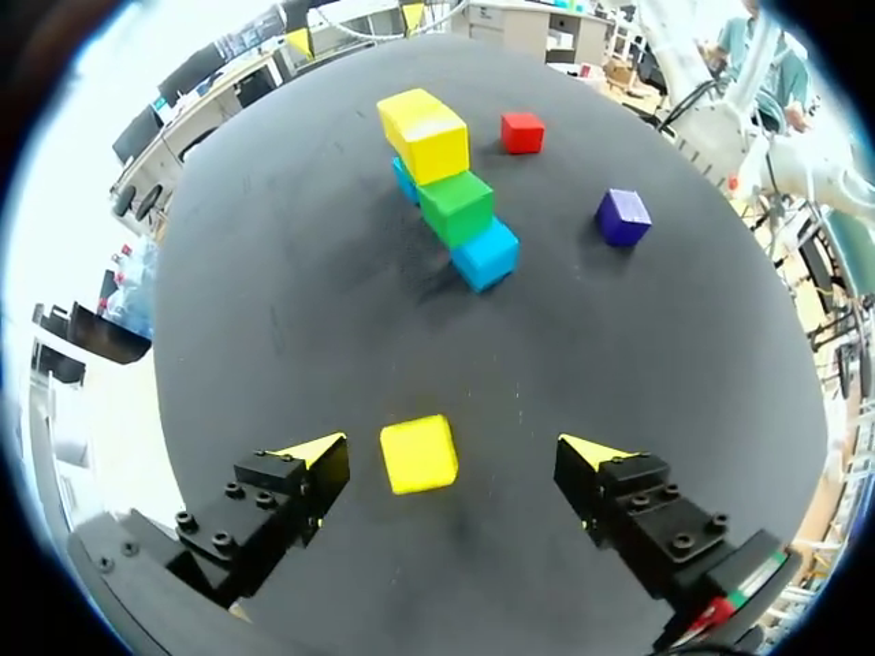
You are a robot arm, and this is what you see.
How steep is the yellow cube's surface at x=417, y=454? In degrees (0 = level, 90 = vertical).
7°
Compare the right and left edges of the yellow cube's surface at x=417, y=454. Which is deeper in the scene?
The left edge
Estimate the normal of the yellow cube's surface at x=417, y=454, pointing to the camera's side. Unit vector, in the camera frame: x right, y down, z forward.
(-0.09, -0.43, -0.90)
